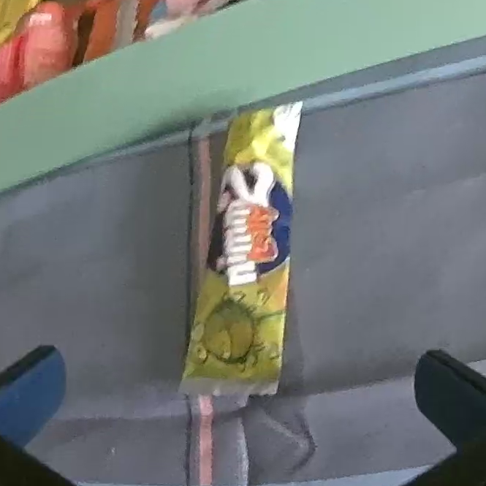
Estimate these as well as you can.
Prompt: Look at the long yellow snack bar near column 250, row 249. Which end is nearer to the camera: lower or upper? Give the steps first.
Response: Ends: upper column 270, row 98; lower column 230, row 399
Axis, lower to upper (right, down, forward): [0.13, -0.95, 0.28]
Result: The lower end

